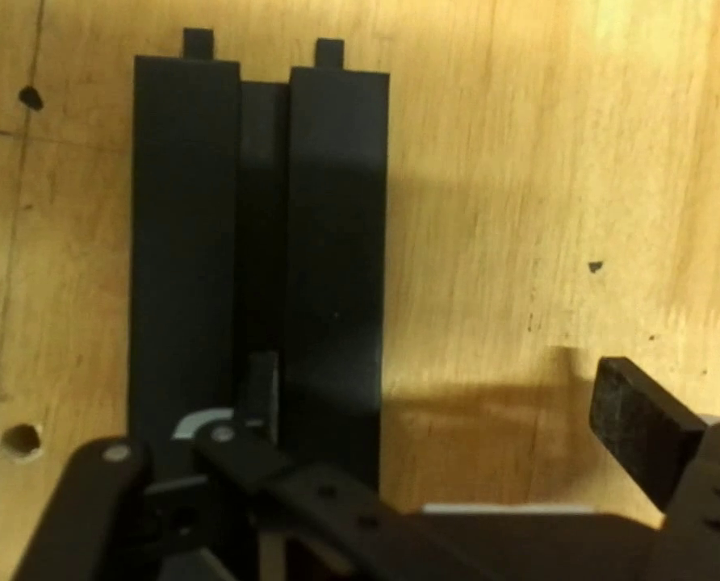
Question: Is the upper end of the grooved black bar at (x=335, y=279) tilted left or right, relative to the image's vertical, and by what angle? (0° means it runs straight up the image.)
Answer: Right by 2 degrees.

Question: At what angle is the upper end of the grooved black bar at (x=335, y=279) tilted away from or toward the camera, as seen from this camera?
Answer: 0 degrees.

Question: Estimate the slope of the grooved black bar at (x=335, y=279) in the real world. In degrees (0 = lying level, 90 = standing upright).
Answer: 1 degree.

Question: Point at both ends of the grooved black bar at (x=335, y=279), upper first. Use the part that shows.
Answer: (x=341, y=68) and (x=330, y=486)

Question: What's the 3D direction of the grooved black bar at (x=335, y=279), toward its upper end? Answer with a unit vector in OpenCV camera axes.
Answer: [0.03, -1.00, -0.01]

